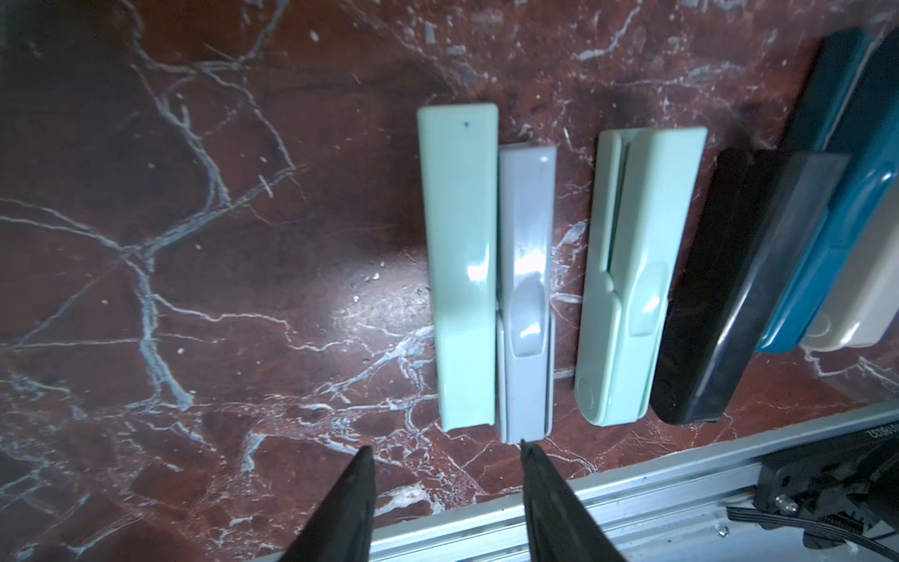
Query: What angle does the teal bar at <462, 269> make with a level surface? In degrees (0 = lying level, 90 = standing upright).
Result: 3°
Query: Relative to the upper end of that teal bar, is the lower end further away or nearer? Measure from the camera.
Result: further away
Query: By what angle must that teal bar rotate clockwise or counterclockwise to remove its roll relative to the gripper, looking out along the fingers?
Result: turn it clockwise by 3°
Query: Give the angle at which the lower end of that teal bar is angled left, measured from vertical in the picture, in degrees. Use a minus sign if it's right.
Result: -2
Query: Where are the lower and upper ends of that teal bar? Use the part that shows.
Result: <468, 429> and <456, 105>
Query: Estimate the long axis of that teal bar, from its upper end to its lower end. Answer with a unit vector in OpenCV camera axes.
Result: x=0.05, y=0.91, z=0.41
